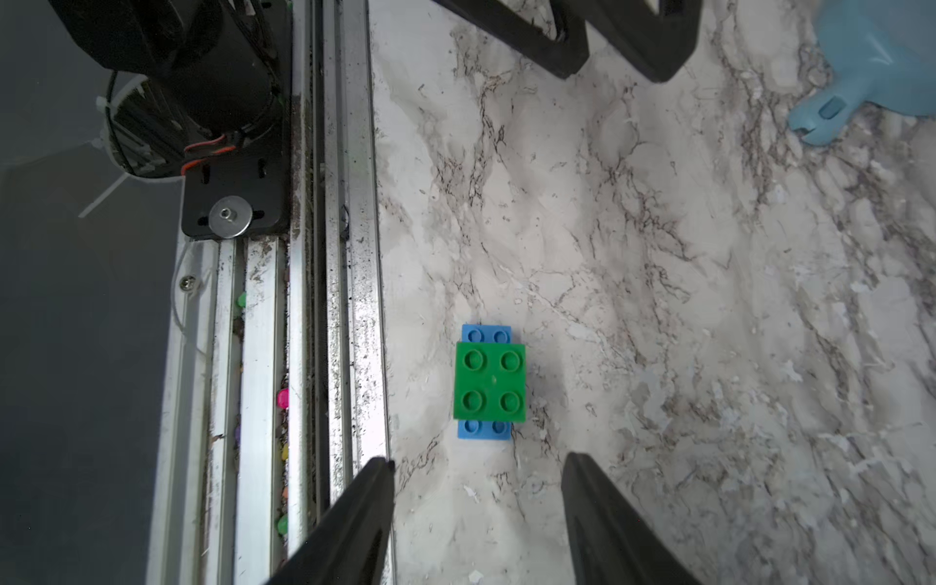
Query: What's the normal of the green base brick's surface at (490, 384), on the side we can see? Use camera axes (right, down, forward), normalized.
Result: (0.02, -0.22, -0.98)
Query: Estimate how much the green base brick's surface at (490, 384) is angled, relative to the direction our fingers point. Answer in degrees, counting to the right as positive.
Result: 2
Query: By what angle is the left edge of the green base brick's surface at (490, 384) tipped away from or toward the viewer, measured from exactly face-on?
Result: 5 degrees toward
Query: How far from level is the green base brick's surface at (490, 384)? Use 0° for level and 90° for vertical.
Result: 2 degrees
